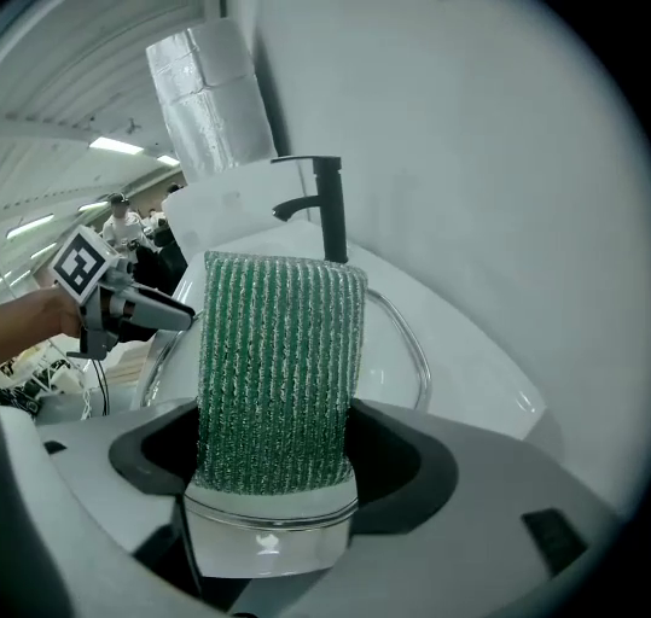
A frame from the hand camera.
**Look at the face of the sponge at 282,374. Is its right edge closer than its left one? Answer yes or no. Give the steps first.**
Normal (right, down, forward): (0.37, -0.14, -0.92)
Result: no

